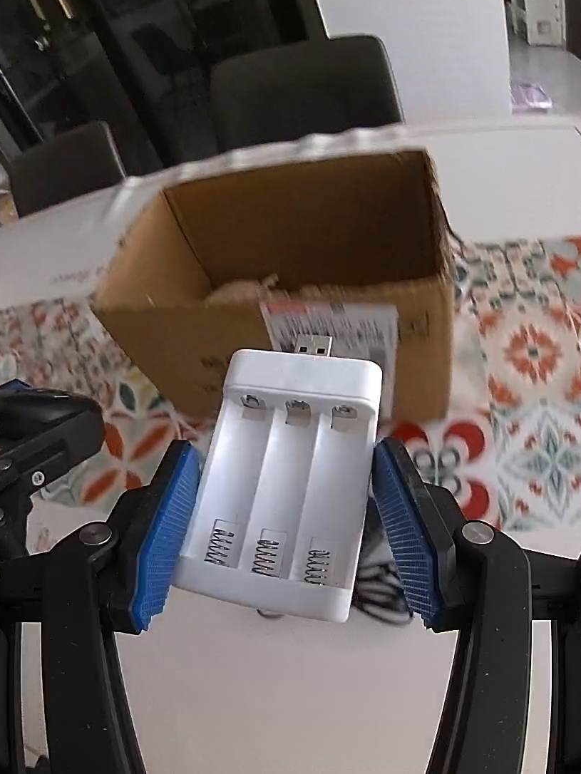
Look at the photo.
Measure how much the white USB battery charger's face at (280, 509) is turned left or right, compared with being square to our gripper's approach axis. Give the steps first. Normal (right, down, forward): x=-0.09, y=-0.40, z=-0.91
Fingers: x=-0.01, y=-0.36, z=0.93
Result: left by 9°
